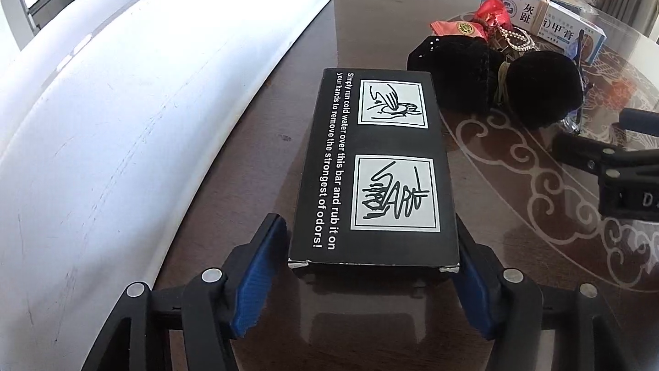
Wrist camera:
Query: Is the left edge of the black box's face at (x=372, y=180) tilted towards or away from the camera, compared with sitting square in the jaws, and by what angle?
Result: Away by 1 deg
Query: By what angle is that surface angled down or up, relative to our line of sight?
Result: Up by 31 deg
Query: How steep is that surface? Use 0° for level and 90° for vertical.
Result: 0 deg
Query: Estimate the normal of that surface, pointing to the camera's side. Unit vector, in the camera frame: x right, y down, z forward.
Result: [-0.09, -0.50, -0.86]
